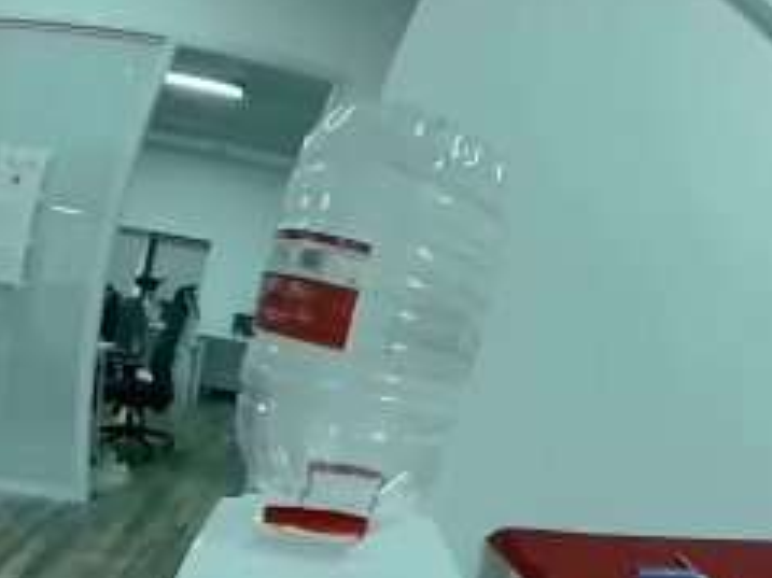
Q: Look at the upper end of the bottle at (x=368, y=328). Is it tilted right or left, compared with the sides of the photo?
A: Right.
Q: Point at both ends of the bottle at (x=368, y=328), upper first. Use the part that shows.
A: (x=436, y=116) and (x=328, y=539)
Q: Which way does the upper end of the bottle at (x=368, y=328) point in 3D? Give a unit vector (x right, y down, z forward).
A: (0.27, -0.96, 0.05)
